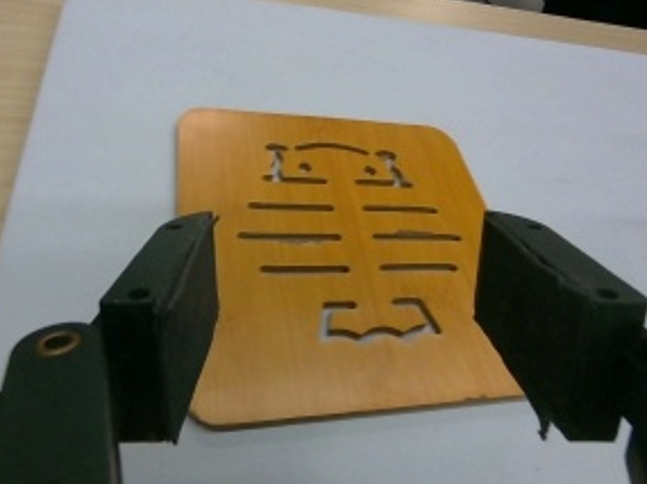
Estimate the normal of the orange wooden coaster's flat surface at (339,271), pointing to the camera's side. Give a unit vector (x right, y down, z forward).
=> x=0.26, y=-0.59, z=-0.77
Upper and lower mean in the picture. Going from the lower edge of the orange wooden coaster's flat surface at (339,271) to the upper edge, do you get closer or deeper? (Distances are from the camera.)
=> deeper
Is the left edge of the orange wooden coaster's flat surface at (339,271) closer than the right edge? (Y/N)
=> Y
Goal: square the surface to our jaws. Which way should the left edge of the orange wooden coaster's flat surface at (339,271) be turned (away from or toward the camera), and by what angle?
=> turn it away from the camera by 13°
